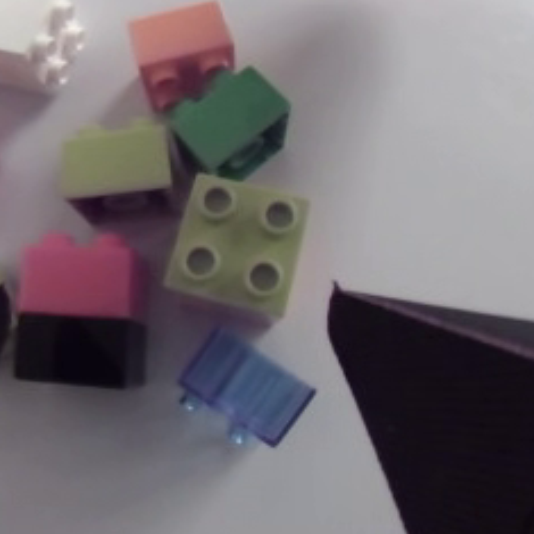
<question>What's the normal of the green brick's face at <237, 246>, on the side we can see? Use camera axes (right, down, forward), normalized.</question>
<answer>x=0.04, y=-0.17, z=-0.98</answer>
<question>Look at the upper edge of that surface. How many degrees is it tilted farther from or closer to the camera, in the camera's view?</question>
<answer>12° farther from the camera</answer>
